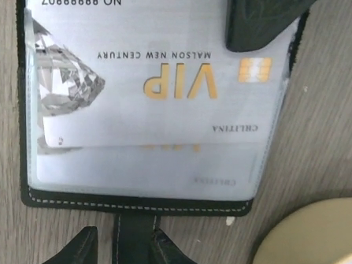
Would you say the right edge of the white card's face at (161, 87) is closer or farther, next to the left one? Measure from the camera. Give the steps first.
Normal (right, down, forward): [0.22, 0.22, -0.95]
Result: Farther
